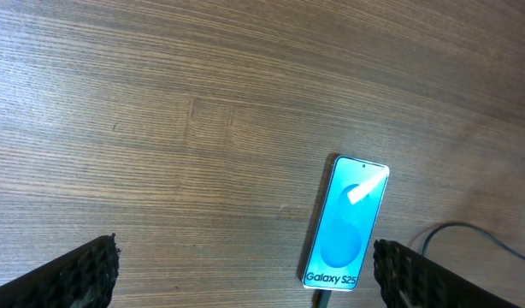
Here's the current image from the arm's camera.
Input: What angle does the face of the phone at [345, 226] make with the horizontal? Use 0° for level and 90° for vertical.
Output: 2 degrees
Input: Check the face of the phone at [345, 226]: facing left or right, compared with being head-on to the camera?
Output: right
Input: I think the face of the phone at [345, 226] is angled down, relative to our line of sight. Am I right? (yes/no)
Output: yes
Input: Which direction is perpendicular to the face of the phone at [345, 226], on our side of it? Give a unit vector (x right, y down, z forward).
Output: (0.28, 0.12, -0.95)
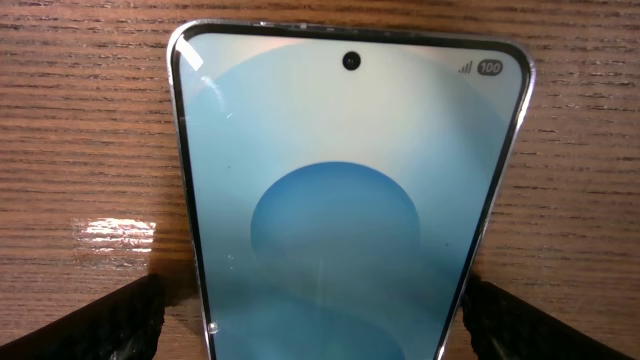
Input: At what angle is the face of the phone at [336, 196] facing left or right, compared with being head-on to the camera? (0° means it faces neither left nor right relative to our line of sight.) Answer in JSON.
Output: {"direction": "right", "degrees": 3}
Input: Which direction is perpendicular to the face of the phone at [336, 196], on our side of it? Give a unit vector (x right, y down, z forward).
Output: (0.01, 0.41, -0.91)
